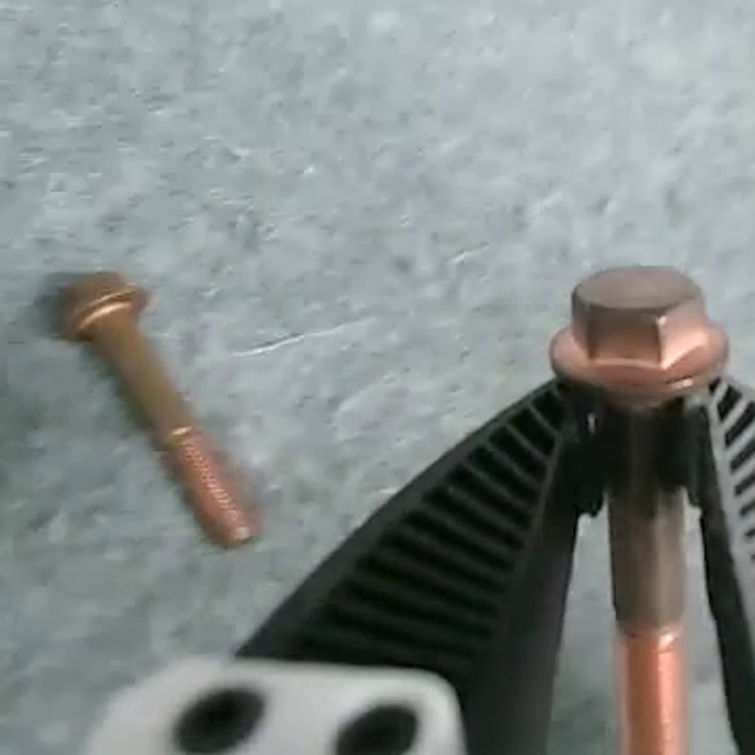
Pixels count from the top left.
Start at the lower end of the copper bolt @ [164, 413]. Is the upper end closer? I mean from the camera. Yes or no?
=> no
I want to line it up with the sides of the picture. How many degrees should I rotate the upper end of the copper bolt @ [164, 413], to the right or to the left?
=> turn it 31 degrees right
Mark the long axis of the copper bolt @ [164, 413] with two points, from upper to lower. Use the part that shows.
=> [82, 277] and [243, 544]
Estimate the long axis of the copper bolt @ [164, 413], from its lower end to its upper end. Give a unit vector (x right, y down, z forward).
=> [-0.53, -0.82, 0.22]
